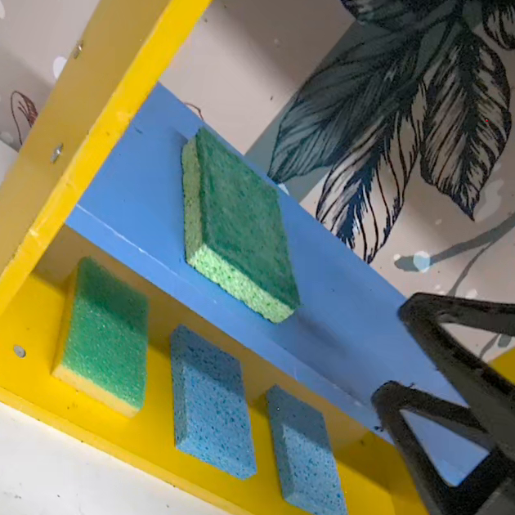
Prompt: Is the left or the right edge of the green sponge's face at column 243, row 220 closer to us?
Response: Left.

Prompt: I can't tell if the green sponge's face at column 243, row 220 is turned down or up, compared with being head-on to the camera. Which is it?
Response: Up.

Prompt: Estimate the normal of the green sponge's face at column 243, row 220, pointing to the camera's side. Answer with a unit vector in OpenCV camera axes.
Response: (0.69, -0.62, -0.38)

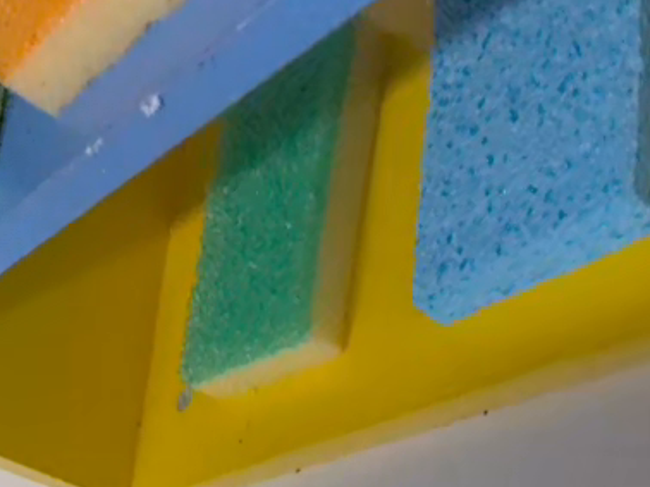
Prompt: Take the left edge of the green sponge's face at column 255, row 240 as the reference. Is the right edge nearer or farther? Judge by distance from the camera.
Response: Nearer.

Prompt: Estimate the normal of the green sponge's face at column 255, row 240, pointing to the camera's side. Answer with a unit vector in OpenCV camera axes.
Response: (-0.72, -0.43, -0.54)

